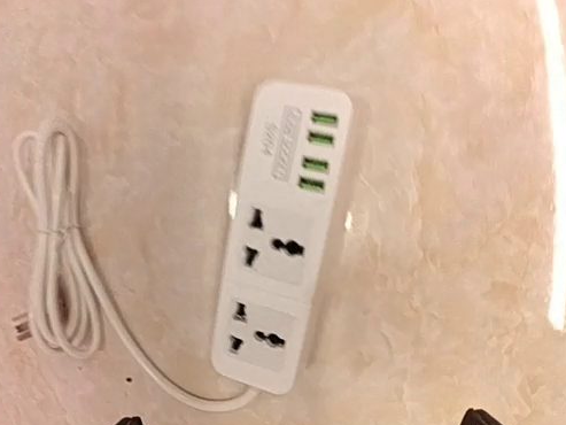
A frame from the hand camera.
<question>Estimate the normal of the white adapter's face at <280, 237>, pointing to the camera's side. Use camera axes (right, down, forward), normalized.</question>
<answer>x=-0.30, y=0.07, z=-0.95</answer>
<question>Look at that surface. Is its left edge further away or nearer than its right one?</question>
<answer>further away</answer>
